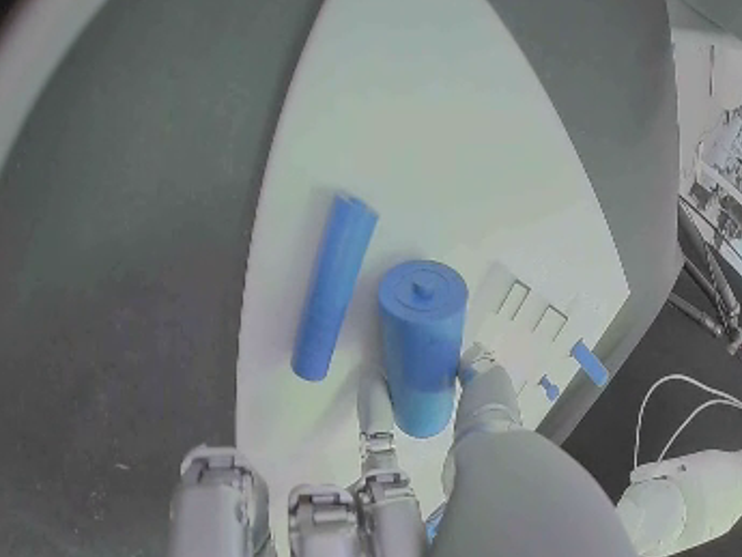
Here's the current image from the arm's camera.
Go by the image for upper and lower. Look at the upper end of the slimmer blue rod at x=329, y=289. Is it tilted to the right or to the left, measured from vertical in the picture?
Right.

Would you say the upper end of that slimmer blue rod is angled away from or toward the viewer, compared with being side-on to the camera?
Toward.

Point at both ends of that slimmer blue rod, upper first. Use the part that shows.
x=357, y=198 and x=307, y=379

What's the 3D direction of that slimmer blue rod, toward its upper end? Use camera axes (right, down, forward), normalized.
[0.37, -0.90, -0.25]

